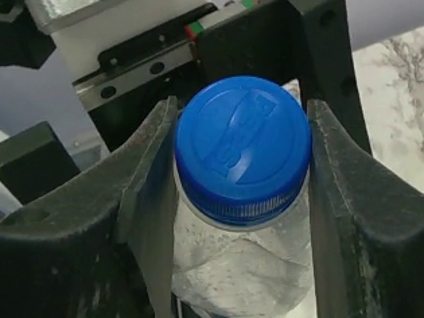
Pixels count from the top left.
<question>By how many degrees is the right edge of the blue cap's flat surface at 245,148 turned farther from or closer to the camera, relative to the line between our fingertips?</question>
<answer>0 deg</answer>
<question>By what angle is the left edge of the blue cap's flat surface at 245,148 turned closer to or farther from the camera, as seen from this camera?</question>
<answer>Farther from the camera by 4 deg</answer>
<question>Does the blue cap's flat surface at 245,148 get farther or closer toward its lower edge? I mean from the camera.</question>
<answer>Closer</answer>
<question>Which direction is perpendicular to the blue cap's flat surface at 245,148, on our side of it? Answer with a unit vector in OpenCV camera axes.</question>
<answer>(-0.11, -0.39, -0.91)</answer>
